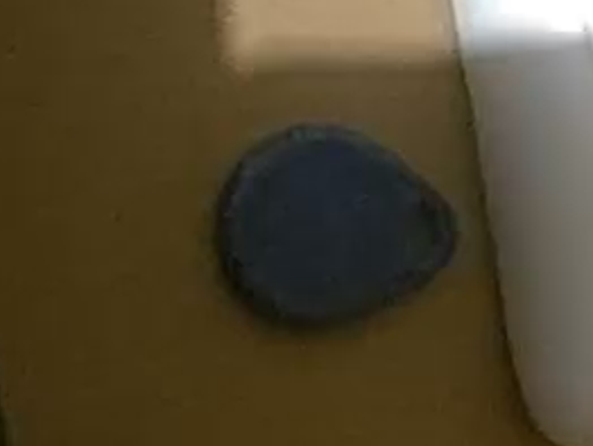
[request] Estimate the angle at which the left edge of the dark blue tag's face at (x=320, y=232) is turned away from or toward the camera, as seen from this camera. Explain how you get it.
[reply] Normal (right, down, forward): (0.31, 0.01, -0.95)
Result: Toward by 19 degrees
